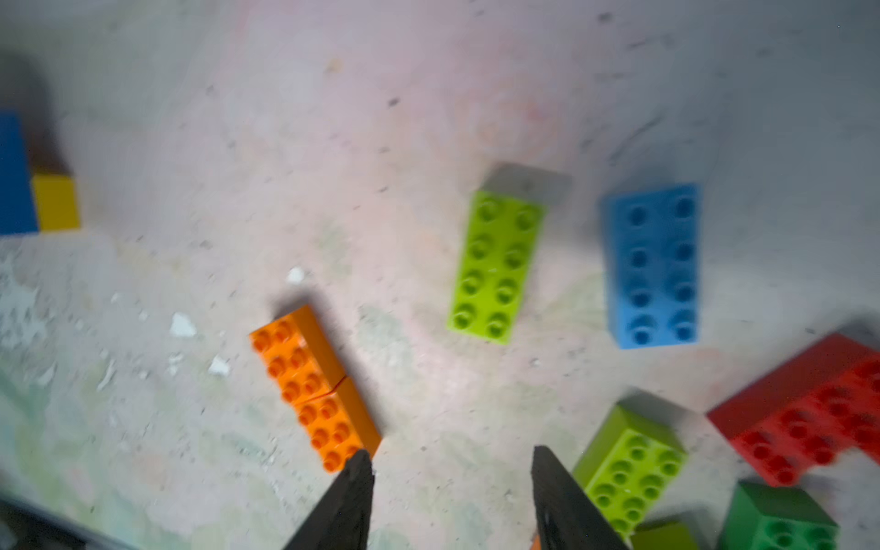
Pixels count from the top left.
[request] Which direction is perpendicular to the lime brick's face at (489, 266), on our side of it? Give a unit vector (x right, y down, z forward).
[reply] x=-0.15, y=0.24, z=-0.96
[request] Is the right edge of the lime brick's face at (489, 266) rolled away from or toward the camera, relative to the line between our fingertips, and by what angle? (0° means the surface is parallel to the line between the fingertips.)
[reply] 8° toward
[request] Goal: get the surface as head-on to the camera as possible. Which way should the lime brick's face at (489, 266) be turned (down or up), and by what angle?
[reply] turn it 13° up
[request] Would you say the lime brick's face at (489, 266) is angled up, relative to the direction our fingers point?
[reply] yes
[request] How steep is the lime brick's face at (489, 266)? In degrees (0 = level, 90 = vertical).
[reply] 4°
